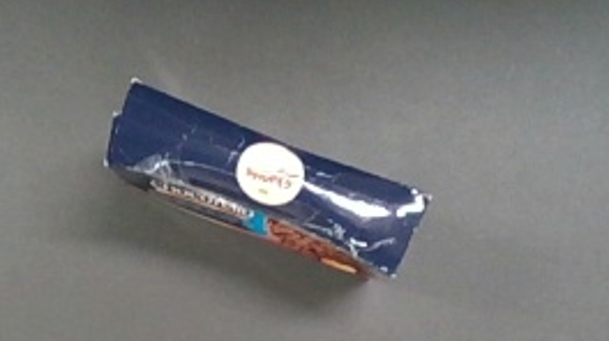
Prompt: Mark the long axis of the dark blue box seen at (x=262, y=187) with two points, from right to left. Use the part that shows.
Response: (x=409, y=246) and (x=111, y=127)

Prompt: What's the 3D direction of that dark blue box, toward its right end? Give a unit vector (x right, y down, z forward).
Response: [0.93, 0.37, -0.04]

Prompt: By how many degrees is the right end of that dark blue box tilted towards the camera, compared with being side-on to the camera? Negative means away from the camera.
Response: 5

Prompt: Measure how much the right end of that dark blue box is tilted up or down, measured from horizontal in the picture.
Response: down by 22°

